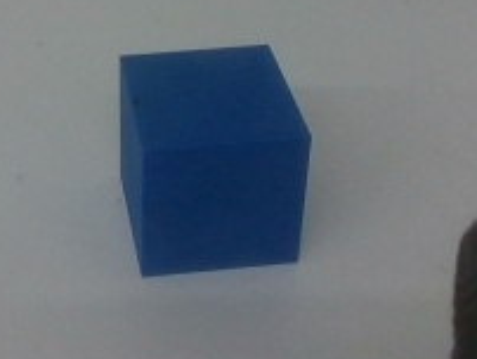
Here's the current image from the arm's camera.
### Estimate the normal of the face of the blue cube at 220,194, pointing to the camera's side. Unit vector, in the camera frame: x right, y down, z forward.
x=0.20, y=0.68, z=-0.71

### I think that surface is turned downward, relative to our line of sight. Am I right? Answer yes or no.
Yes

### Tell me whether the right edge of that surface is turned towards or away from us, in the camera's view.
Away

